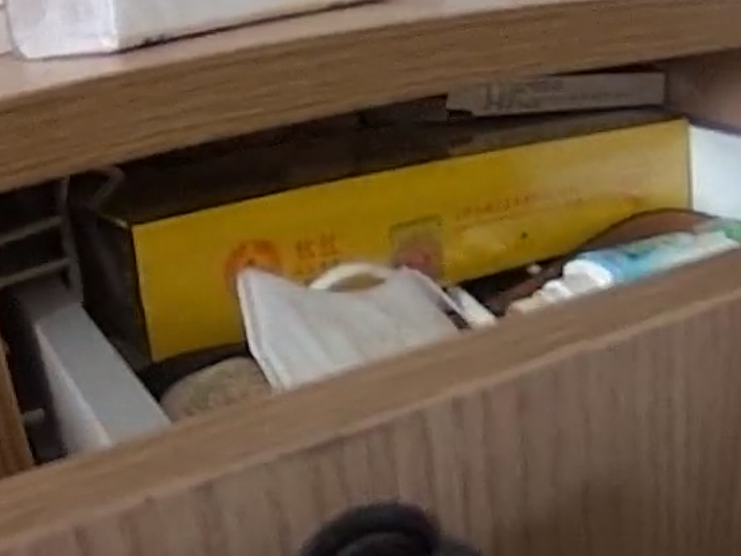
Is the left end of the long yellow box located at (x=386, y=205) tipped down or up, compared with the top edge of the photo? Down
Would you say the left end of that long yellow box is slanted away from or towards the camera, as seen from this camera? Towards the camera
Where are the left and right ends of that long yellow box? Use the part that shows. (x=79, y=264) and (x=693, y=158)
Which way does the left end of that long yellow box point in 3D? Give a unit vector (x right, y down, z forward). x=-0.85, y=0.18, z=-0.49
